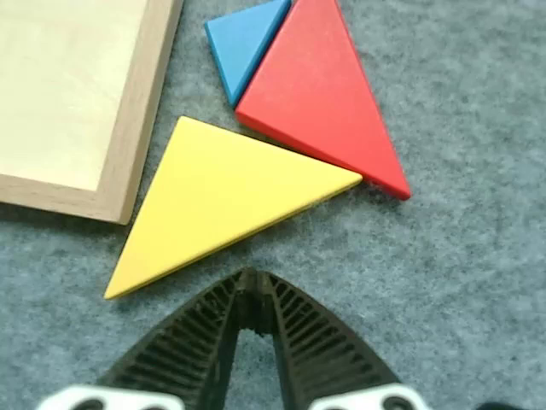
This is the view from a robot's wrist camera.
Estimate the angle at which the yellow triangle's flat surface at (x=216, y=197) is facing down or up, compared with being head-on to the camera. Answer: 11° up
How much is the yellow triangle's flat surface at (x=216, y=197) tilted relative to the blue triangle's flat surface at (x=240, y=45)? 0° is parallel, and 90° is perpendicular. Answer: 1°
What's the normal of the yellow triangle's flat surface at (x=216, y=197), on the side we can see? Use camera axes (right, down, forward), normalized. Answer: [-0.03, -0.17, -0.98]
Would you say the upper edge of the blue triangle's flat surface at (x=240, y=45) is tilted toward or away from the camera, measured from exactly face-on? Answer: away from the camera
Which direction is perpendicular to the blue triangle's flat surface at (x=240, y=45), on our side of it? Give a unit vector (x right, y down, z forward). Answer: [-0.02, -0.16, -0.99]
